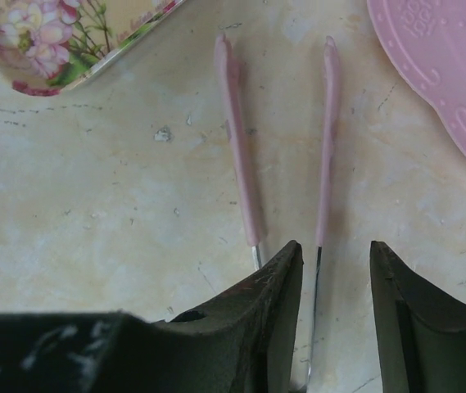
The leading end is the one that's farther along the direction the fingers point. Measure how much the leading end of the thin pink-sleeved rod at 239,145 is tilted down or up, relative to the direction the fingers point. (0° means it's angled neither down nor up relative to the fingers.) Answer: 46 deg up.
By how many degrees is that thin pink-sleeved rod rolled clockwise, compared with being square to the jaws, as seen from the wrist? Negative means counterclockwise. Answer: -11
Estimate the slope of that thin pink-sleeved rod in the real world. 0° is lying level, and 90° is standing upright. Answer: 2 deg.
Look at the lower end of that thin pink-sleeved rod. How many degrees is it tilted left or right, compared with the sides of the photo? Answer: 9 deg right.
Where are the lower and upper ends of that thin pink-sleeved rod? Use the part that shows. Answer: 255,246 and 220,33
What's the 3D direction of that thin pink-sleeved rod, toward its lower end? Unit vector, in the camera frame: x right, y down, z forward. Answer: [0.16, 0.99, 0.05]
